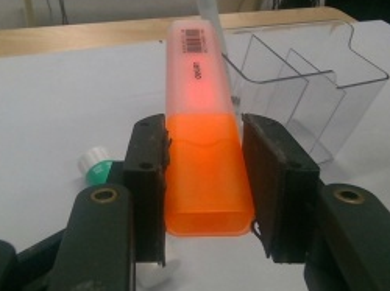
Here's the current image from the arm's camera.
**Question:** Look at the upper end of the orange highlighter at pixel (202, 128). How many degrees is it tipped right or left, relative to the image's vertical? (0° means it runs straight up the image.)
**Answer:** left by 7°

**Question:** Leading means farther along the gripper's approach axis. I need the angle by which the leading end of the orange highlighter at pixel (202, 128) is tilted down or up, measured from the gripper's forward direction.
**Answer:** up by 28°

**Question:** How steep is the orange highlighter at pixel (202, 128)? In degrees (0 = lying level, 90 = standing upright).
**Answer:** 2°

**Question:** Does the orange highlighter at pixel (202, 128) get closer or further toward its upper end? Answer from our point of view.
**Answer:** further

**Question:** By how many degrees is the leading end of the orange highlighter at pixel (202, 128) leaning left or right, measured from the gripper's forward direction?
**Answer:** left by 1°

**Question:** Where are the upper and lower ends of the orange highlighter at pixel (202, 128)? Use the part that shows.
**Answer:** (188, 19) and (216, 237)

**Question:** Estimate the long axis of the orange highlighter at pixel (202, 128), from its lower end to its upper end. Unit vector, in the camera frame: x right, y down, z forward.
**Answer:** (-0.07, -0.73, 0.68)

